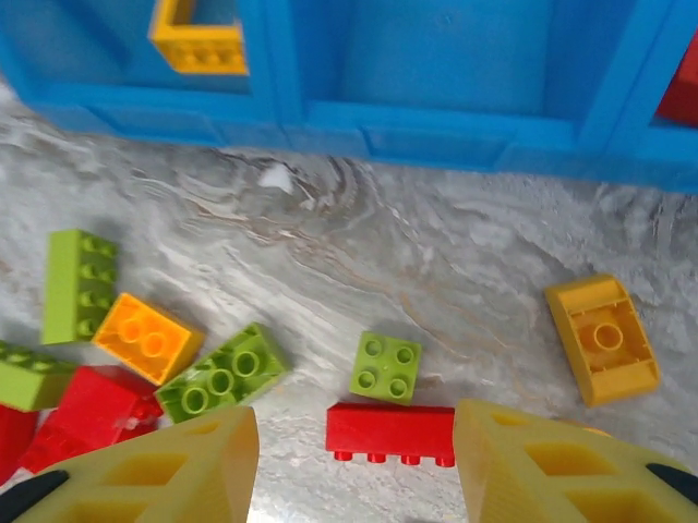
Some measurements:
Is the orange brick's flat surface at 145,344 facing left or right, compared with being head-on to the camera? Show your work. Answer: Normal (right, down, forward): [-0.13, -0.24, -0.96]
Result: left
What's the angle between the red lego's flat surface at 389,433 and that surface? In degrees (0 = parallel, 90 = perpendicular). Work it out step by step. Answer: Normal (right, down, forward): [-0.12, -0.19, -0.97]
Other normal: [-0.13, -0.24, -0.96]
Result: 3°
